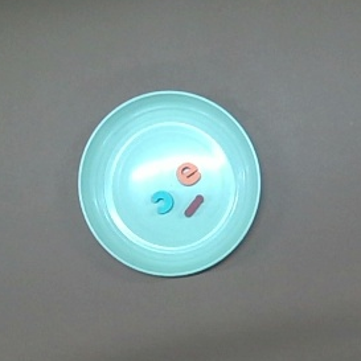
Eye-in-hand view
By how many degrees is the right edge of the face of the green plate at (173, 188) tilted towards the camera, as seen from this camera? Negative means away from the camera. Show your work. Normal (right, down, forward): [-0.08, -0.08, -0.99]
Result: 5
